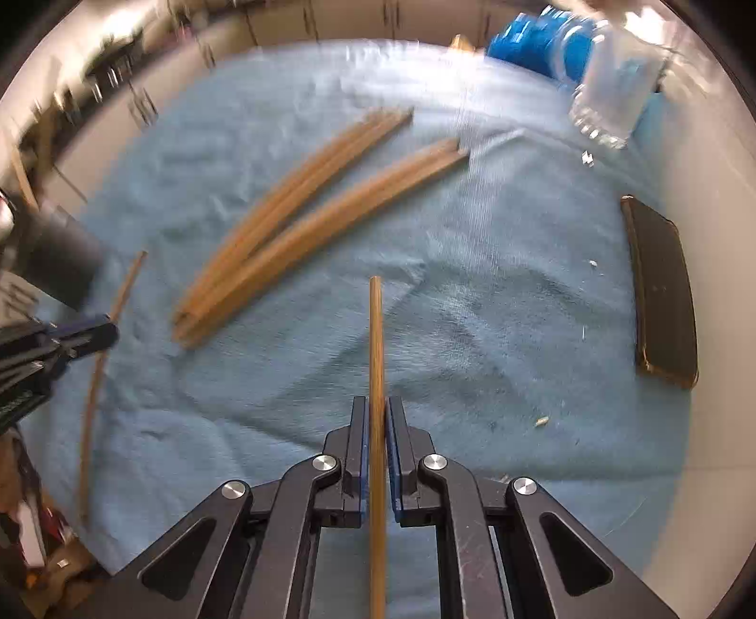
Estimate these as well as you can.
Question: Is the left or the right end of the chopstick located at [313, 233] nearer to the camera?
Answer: Left.

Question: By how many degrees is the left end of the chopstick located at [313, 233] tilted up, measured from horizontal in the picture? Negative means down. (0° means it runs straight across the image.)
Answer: -35

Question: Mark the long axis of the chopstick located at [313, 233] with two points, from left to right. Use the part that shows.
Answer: [179, 343] and [462, 145]

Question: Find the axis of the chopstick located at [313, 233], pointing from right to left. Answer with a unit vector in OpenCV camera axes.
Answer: [-0.77, 0.61, -0.19]

